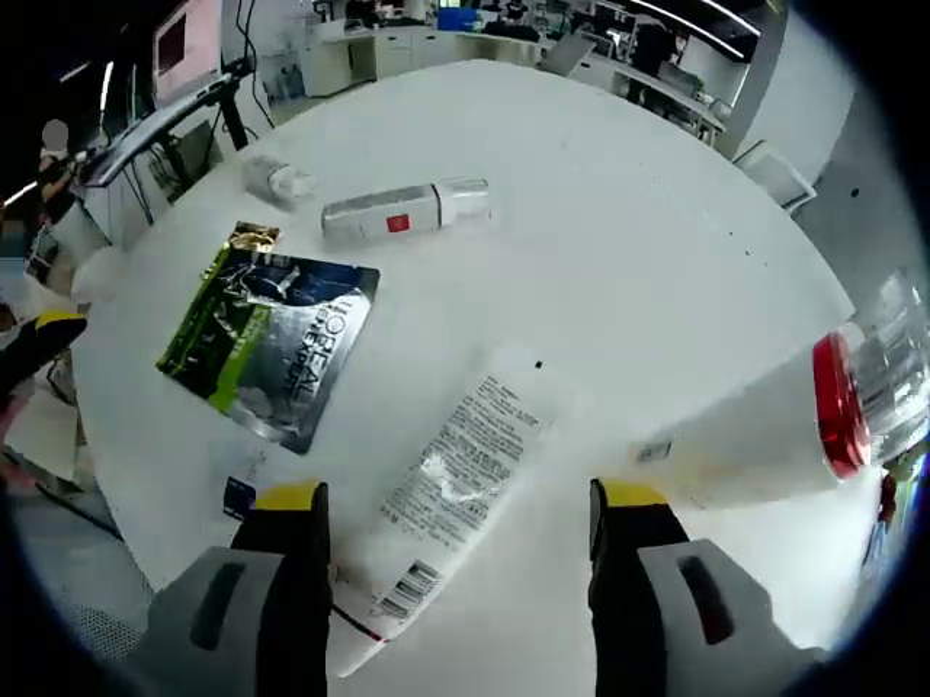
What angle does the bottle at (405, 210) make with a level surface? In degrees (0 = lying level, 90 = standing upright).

0°.

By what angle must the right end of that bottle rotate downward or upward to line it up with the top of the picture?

Turn it 11° down.

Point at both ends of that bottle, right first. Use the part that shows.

(489, 198) and (322, 230)

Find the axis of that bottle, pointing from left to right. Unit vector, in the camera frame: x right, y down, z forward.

[0.95, -0.24, 0.19]

